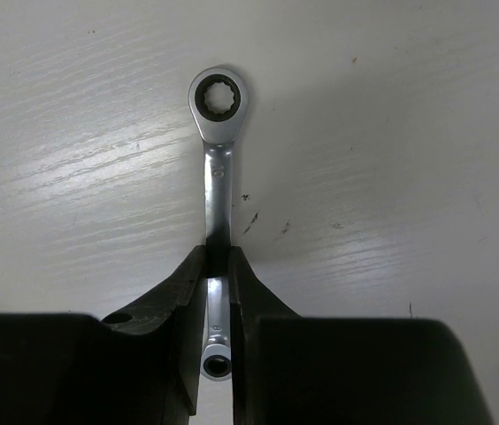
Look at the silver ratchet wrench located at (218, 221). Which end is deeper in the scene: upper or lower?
the lower end
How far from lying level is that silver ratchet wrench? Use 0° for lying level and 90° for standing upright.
0°
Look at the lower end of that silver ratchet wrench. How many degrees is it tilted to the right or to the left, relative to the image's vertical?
0°
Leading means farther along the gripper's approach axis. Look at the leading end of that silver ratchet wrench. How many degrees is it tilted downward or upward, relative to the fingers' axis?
upward by 59°
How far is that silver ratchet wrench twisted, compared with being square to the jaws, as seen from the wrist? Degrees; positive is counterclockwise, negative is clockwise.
-1
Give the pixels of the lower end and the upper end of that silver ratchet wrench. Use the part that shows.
(217, 380) and (219, 67)
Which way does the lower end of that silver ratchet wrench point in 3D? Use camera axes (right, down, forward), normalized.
(-0.04, 0.94, 0.33)
